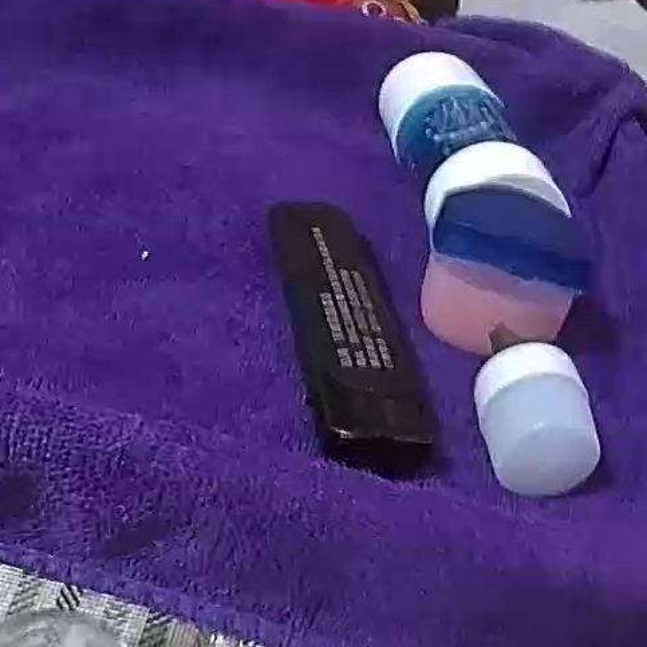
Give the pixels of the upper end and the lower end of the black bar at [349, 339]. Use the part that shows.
[299, 196] and [393, 484]

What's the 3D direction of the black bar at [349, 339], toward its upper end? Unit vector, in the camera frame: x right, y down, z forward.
(-0.20, -0.68, 0.71)

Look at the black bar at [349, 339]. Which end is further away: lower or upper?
Upper

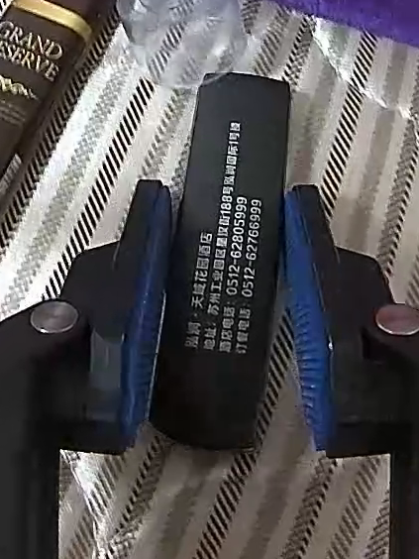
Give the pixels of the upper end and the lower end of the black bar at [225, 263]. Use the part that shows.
[251, 75] and [198, 449]

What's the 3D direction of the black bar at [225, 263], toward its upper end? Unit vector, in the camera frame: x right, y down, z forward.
(0.15, -0.97, 0.18)

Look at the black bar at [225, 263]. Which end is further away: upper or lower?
Upper

